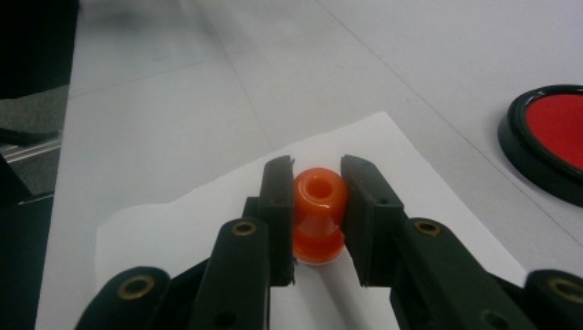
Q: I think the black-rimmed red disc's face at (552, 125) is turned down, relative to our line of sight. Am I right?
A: no
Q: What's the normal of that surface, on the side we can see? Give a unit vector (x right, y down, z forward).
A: x=-0.06, y=-0.61, z=-0.79
